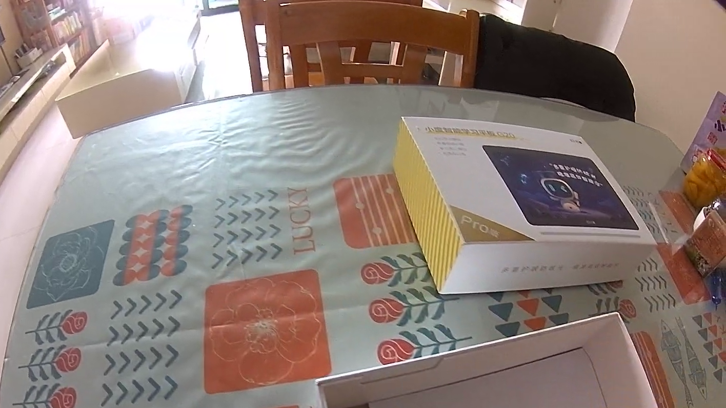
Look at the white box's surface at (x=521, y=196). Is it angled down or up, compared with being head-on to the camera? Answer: up
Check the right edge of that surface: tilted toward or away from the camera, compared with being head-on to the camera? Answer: away
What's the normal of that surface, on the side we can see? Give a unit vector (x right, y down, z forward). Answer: [0.09, -0.72, -0.69]
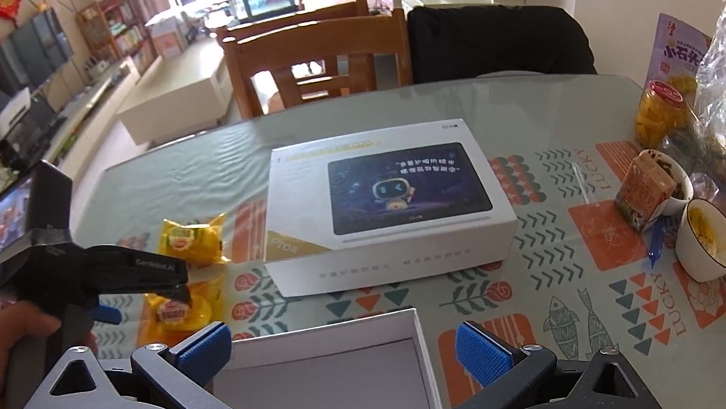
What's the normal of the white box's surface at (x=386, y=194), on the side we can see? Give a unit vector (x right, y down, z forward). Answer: [-0.11, -0.67, -0.73]
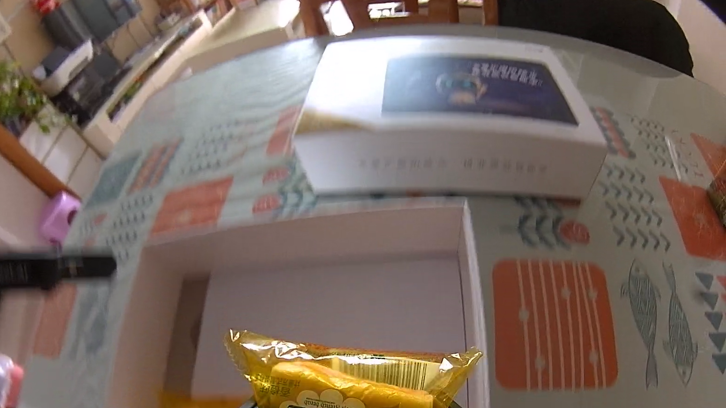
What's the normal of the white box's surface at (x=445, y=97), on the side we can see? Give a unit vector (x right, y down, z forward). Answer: [-0.15, -0.64, -0.76]
